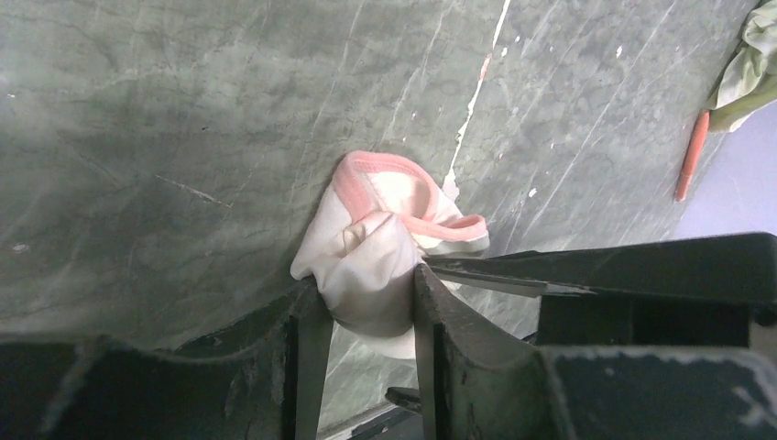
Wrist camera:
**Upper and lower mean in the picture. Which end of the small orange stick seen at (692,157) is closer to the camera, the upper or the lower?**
upper

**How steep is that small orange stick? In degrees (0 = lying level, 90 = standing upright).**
0°

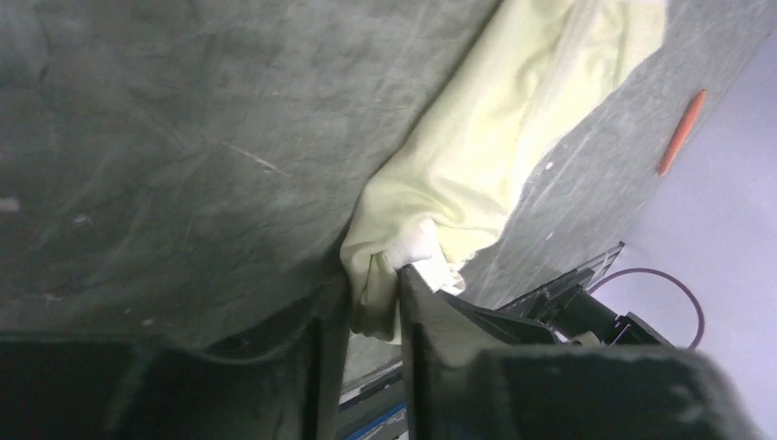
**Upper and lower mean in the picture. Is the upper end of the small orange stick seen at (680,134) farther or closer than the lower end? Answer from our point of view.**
closer

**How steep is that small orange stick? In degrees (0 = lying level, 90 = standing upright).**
0°

